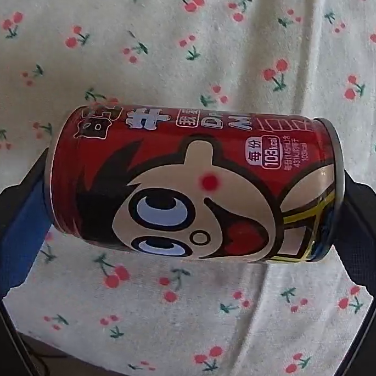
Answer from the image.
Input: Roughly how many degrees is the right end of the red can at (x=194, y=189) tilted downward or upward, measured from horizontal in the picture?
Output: 5 degrees down.
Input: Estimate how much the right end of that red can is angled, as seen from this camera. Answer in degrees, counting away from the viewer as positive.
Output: -1
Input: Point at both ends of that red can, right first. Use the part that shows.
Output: (x=343, y=193) and (x=45, y=167)
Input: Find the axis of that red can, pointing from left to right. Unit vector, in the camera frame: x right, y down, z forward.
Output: (1.00, 0.09, -0.04)
